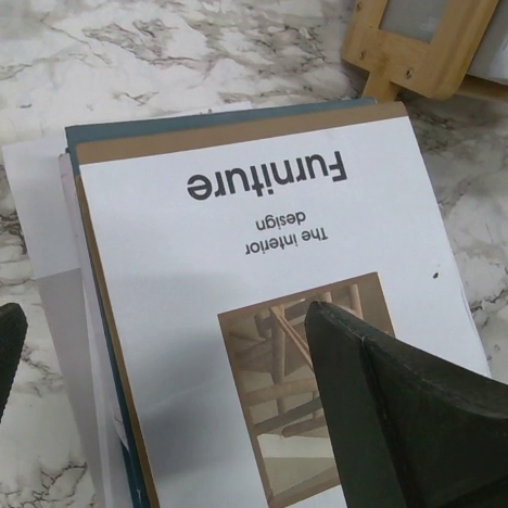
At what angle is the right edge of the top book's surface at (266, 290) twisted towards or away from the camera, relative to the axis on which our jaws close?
away by 14 deg
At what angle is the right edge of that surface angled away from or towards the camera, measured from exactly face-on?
away by 24 deg
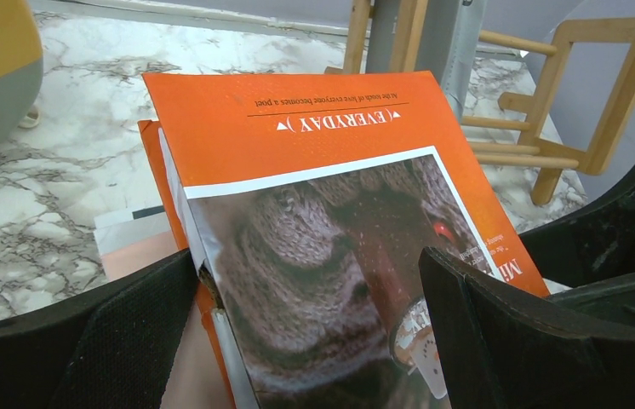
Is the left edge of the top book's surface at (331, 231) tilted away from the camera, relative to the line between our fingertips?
no
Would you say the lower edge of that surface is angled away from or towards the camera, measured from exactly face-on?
towards
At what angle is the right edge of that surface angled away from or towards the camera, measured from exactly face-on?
away by 29 deg
